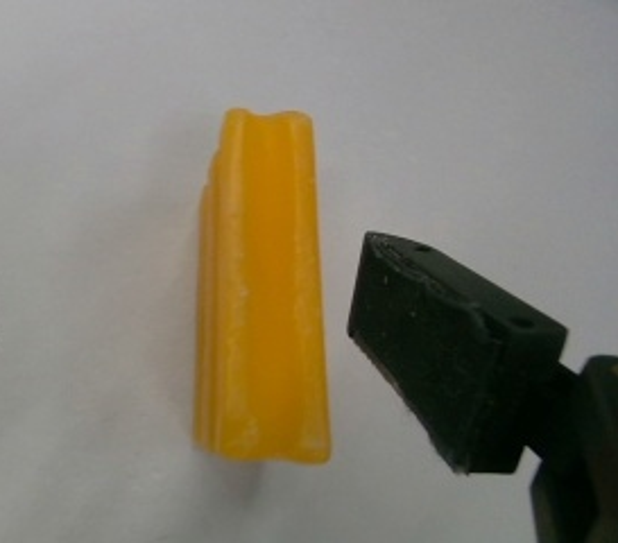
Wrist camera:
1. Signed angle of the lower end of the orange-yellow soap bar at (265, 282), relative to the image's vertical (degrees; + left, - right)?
-1
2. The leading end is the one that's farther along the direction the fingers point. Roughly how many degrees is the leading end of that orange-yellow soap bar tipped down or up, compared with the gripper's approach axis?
55 deg up
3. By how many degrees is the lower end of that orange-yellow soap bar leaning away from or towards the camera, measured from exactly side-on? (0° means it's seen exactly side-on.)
19 deg towards
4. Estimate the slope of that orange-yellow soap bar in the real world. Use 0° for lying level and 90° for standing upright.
0 deg
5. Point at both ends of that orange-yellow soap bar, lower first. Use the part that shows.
(266, 460) and (262, 106)
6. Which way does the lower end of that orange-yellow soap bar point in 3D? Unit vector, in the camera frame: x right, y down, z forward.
(0.04, 0.95, -0.31)
